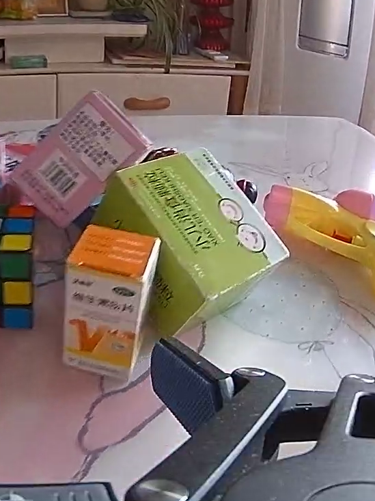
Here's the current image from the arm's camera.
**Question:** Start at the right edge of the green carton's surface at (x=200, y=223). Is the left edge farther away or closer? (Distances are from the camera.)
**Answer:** Closer.

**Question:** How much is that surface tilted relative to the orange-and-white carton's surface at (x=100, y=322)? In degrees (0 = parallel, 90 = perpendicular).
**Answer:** 67°.

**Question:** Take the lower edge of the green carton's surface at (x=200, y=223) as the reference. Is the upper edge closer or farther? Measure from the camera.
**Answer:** Farther.

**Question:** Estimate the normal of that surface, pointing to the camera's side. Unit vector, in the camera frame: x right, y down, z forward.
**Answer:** (0.37, -0.49, -0.79)

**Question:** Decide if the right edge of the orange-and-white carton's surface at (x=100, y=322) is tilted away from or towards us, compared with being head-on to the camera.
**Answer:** Towards.

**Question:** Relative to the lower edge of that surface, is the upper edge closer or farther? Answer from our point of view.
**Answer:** Closer.

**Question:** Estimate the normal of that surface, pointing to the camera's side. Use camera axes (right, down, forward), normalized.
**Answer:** (-0.10, 0.50, -0.86)

